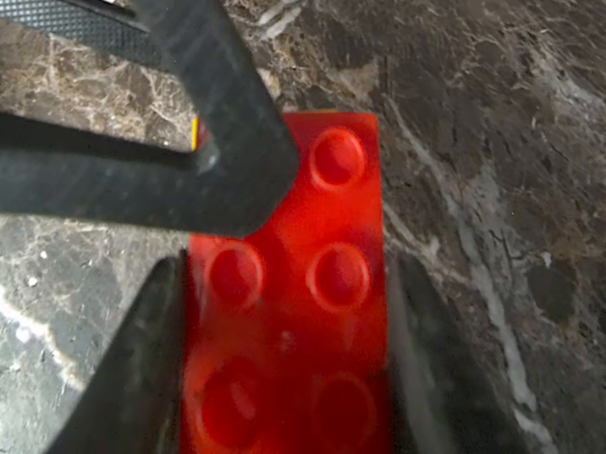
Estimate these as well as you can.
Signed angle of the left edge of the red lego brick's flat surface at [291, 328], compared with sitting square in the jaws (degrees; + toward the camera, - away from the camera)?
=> -1
